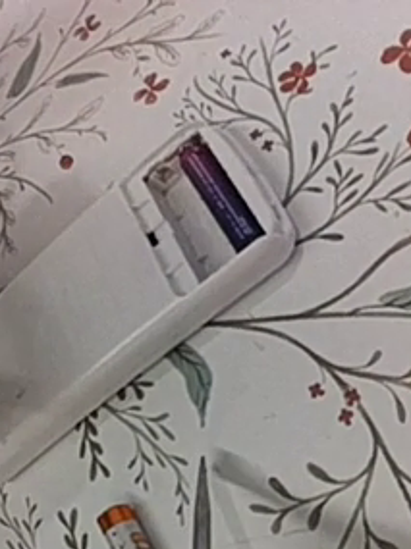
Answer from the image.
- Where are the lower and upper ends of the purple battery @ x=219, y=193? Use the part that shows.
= x=251, y=244 and x=186, y=143
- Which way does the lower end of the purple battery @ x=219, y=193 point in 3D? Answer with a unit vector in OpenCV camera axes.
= (0.40, 0.74, -0.54)
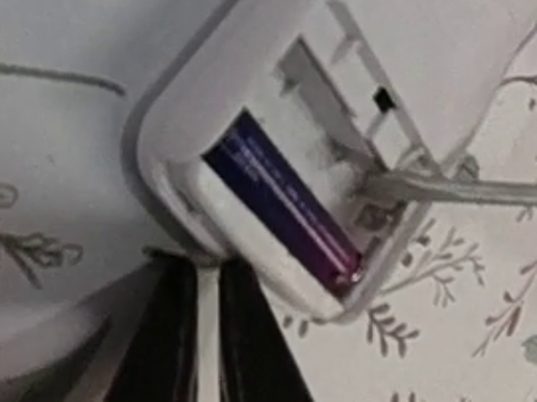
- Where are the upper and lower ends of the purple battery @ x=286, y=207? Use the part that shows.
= x=219, y=130 and x=354, y=284
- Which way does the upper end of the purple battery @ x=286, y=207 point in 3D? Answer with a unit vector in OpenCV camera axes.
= (-0.47, -0.55, -0.69)
